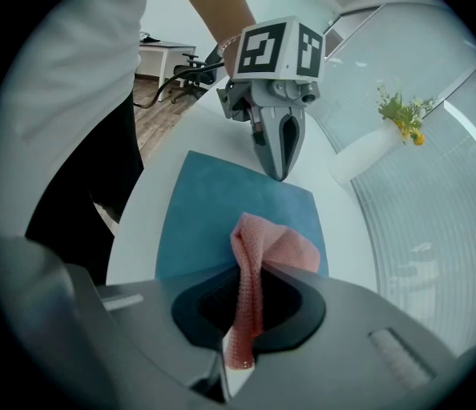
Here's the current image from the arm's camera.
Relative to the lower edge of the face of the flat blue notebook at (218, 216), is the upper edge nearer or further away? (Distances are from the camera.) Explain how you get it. Normal (right, down, forward): x=0.37, y=-0.40, z=-0.84
Result: Further away
